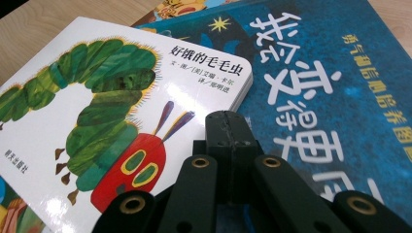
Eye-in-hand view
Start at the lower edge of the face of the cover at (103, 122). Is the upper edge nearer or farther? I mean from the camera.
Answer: Farther
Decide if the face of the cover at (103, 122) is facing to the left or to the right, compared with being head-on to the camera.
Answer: To the left
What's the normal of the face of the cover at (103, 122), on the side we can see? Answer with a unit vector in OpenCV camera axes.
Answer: [-0.19, -0.48, -0.86]
